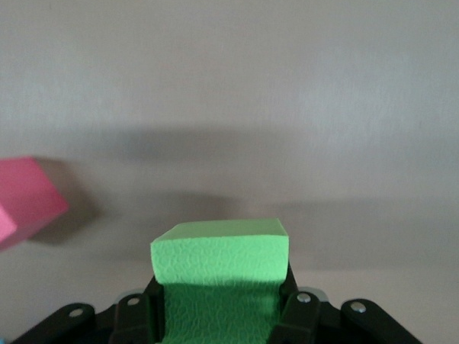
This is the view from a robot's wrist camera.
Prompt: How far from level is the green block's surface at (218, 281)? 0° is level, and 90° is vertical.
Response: 10°

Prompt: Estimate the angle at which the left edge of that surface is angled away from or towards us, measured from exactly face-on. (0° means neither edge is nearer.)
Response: 5° away from us

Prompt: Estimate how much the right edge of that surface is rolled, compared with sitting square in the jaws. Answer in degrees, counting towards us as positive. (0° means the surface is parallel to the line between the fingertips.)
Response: 0

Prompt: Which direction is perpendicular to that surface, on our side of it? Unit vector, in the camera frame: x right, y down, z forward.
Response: [-0.05, 0.00, -1.00]

